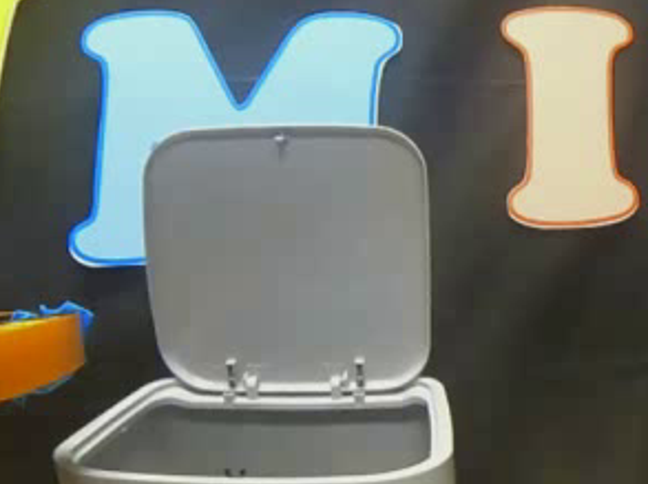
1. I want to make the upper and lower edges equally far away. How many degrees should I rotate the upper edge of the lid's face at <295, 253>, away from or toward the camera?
turn it away from the camera by 10 degrees
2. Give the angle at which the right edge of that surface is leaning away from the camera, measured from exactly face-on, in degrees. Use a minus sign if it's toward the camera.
-3
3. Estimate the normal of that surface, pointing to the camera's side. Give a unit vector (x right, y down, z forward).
(-0.02, 0.15, -0.99)
